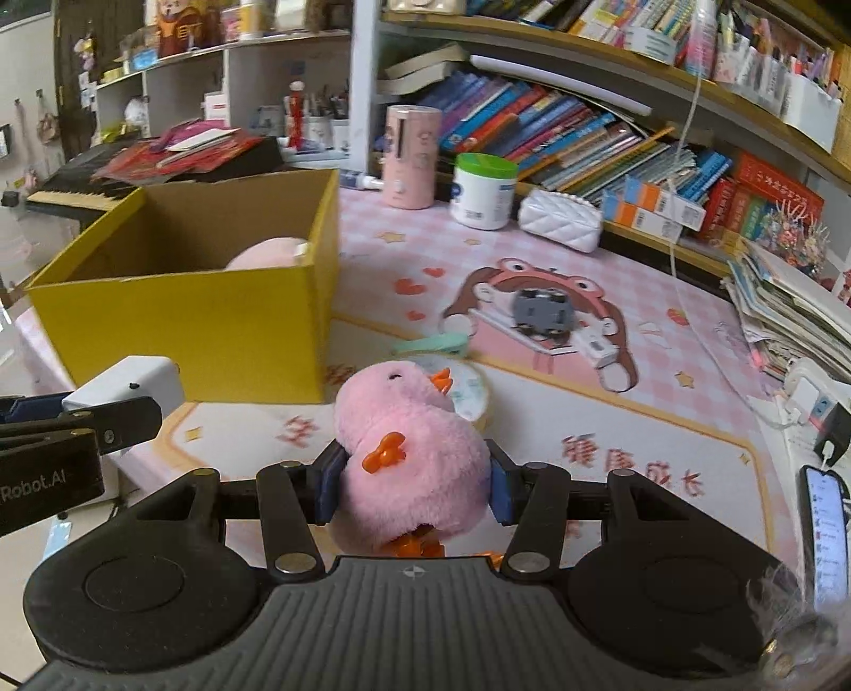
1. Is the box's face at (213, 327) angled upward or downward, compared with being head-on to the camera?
downward
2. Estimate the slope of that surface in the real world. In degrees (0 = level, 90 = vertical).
90°
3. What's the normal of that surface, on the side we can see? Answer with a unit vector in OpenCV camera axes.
(0.11, 0.66, -0.74)
